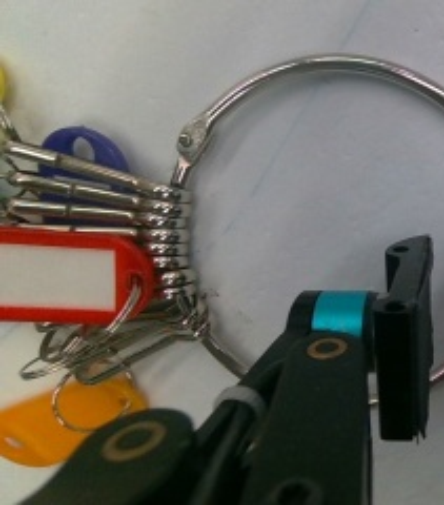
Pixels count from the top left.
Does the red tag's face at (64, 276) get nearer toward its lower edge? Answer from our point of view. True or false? false
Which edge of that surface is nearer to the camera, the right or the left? right
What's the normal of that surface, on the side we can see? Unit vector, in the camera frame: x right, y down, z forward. (-0.31, 0.19, -0.93)
